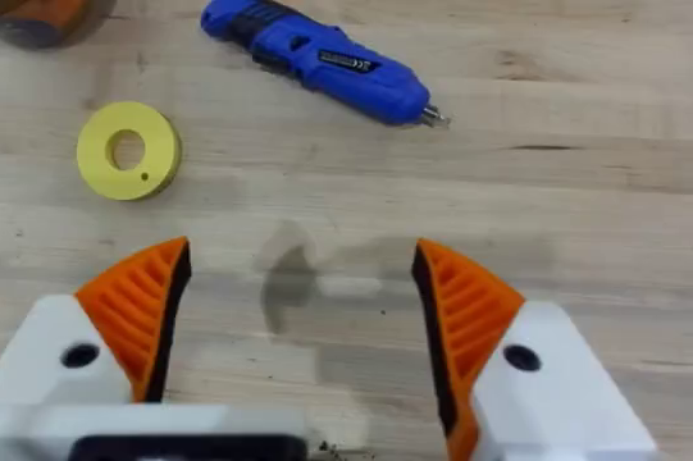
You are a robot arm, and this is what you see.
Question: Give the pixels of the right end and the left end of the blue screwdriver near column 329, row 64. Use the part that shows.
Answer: column 452, row 117 and column 203, row 10

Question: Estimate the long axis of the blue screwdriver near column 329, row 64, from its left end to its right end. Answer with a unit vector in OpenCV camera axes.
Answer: [0.89, 0.44, -0.05]

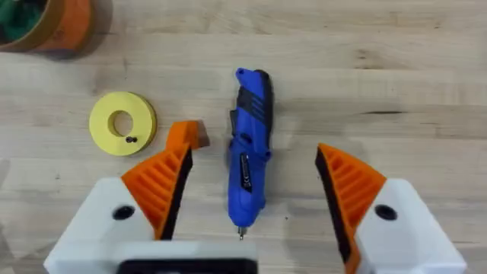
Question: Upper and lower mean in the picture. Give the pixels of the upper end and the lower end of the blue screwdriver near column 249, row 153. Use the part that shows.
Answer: column 257, row 69 and column 241, row 240

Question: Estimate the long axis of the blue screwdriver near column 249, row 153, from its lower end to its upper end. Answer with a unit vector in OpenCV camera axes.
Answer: [0.09, -1.00, 0.00]

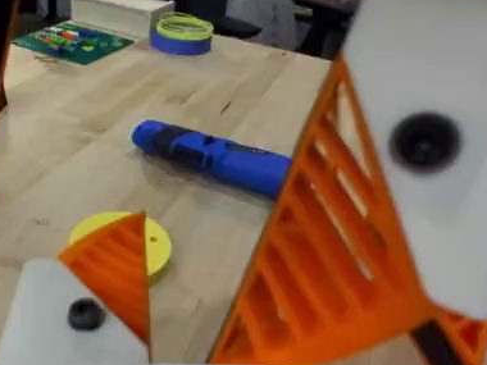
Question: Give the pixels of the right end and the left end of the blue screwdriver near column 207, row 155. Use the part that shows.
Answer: column 284, row 180 and column 133, row 130

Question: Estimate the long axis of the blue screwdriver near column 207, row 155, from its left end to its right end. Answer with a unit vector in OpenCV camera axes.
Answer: [0.91, 0.33, -0.24]

